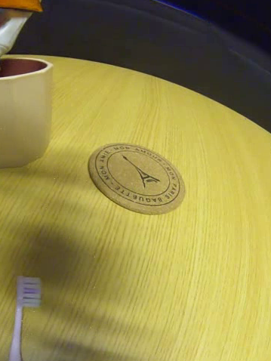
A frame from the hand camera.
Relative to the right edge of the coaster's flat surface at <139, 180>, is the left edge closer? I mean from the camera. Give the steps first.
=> Normal (right, down, forward): x=0.33, y=-0.66, z=-0.68
Result: yep
